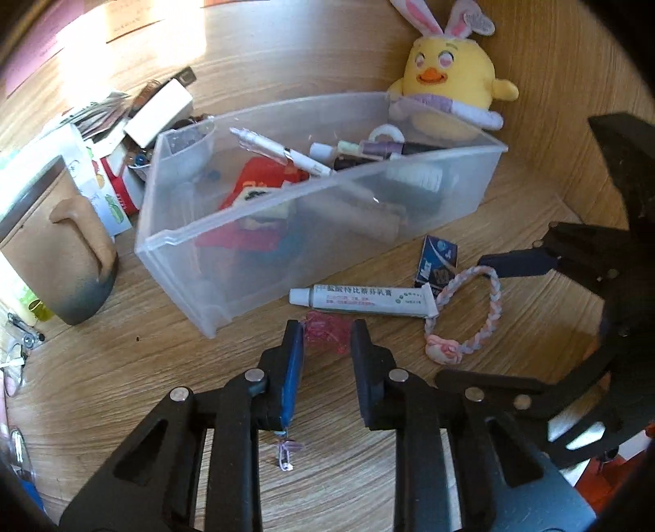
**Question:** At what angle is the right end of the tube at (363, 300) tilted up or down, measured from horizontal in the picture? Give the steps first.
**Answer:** Ends: right (438, 304); left (289, 294)
Result: 4 degrees down.

